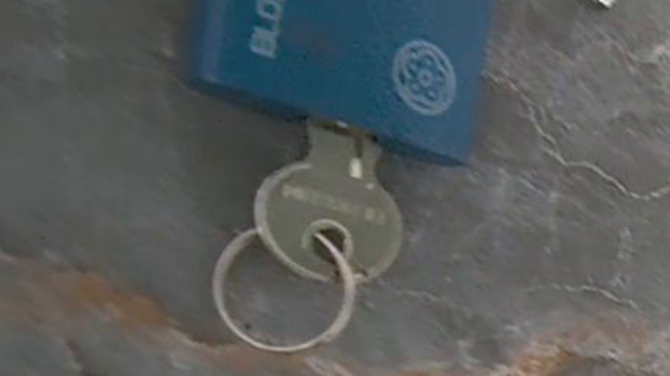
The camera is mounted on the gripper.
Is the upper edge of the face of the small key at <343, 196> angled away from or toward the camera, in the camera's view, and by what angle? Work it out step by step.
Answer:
Normal (right, down, forward): x=0.27, y=0.00, z=-0.96
Result: 0°
